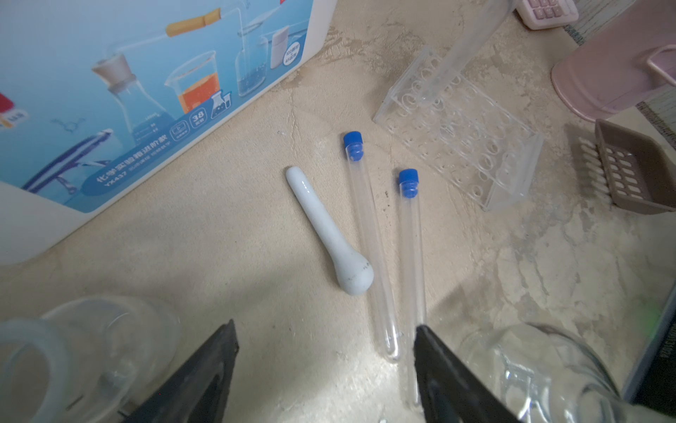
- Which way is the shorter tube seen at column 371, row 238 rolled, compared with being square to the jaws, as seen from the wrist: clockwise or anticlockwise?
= anticlockwise
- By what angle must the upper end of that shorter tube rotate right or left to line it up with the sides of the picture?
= turn it right by 11 degrees
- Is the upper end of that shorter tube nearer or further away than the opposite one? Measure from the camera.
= further away
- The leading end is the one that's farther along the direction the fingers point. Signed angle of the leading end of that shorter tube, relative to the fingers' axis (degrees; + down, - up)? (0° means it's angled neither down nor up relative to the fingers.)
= -47
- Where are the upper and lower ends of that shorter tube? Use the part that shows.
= column 351, row 132 and column 395, row 360
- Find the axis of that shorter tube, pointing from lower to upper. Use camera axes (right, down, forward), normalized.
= x=-0.17, y=-0.96, z=0.24
